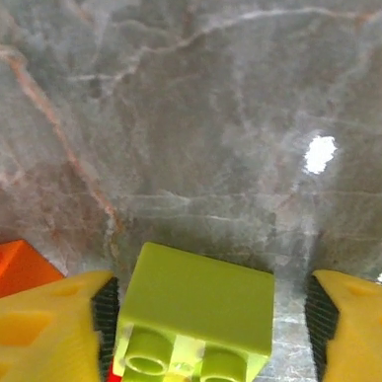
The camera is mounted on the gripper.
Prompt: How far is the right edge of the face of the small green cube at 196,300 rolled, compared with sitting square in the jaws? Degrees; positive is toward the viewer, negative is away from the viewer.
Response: -11

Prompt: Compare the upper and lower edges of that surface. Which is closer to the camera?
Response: lower

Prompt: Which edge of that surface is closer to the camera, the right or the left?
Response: left

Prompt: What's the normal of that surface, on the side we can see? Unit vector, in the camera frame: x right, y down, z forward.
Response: x=0.15, y=-0.66, z=-0.74

